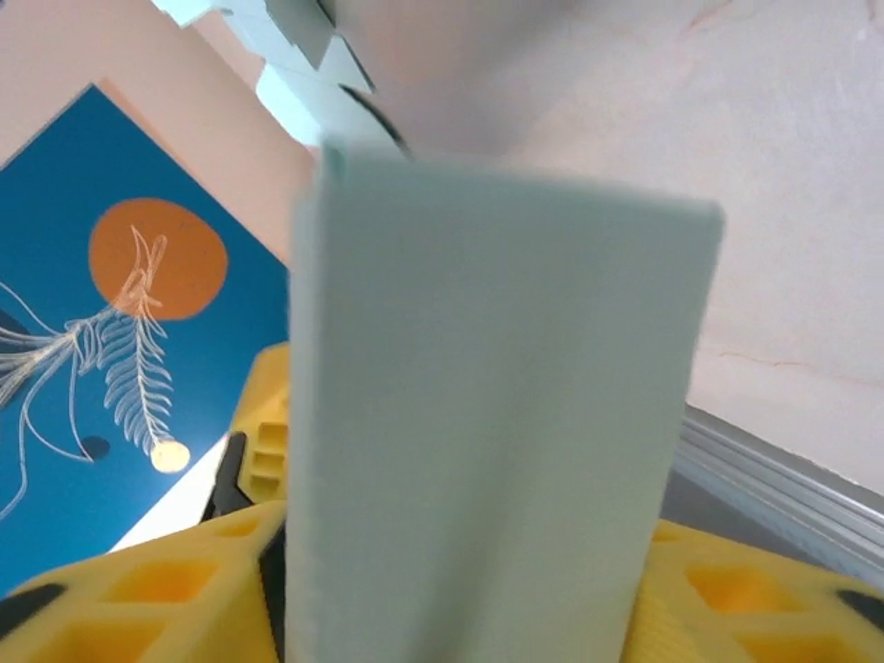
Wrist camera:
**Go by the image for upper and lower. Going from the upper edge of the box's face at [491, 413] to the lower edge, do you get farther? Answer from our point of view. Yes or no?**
Yes.

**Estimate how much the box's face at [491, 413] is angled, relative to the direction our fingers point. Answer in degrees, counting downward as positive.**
-12

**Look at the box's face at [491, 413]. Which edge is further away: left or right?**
The right edge.

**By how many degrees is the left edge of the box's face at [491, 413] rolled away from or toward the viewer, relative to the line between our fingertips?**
12° toward the viewer.

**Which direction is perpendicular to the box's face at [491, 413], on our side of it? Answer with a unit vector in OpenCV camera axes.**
(0.20, 0.25, -0.95)

